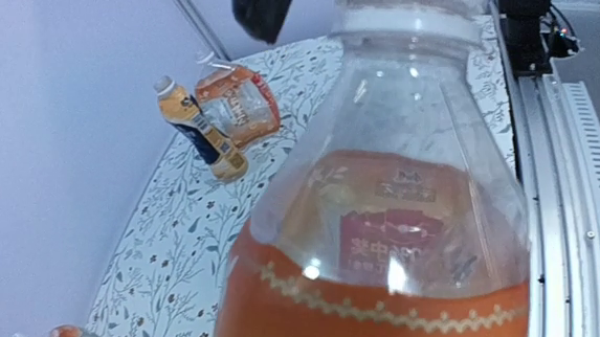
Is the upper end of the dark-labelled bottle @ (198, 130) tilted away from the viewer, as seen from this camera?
no
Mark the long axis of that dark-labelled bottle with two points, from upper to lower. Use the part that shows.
(157, 82) and (240, 177)
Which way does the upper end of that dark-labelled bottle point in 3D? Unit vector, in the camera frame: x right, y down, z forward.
[-0.42, -0.63, -0.65]
